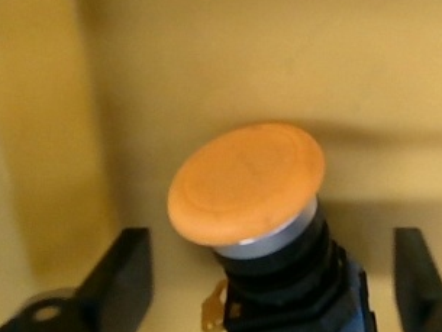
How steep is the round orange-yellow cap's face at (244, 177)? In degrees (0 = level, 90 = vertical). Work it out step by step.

Normal (right, down, forward): (-0.30, -0.65, -0.70)
Up: (-0.14, 0.57, -0.81)
Result: 76°

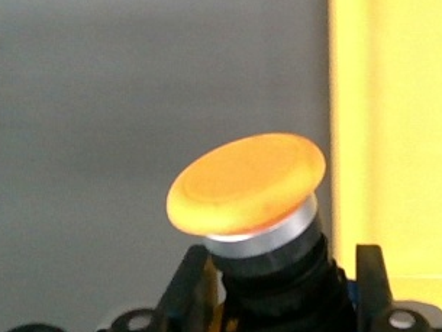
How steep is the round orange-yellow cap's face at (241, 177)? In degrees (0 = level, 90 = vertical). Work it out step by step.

Normal (right, down, forward): (-0.31, -0.84, -0.45)
Up: (-0.19, 0.47, -0.86)
Result: 87°

